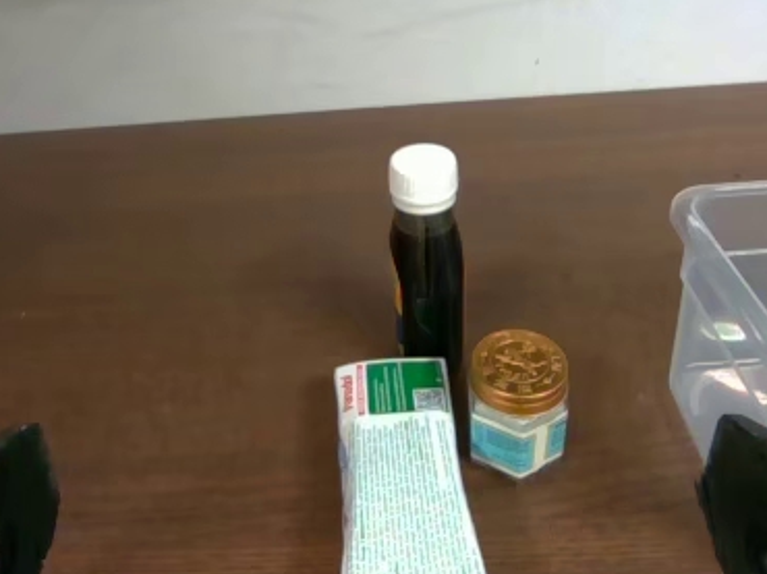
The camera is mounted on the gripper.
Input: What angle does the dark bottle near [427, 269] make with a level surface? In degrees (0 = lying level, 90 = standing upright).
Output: 81°
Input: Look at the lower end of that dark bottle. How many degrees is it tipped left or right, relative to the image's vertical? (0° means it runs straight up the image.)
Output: 5° right
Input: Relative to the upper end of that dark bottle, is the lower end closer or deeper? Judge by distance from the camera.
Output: deeper
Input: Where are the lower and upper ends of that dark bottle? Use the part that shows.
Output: [438, 398] and [416, 144]
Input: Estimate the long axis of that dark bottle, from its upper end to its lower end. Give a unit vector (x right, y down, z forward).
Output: [0.10, 0.87, 0.48]
